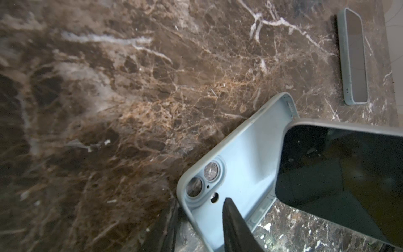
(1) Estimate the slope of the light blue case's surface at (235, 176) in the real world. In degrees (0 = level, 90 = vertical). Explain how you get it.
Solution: Normal (right, down, forward): [0.47, -0.02, -0.88]
Up: [0.46, -0.05, -0.89]
Result: 2°
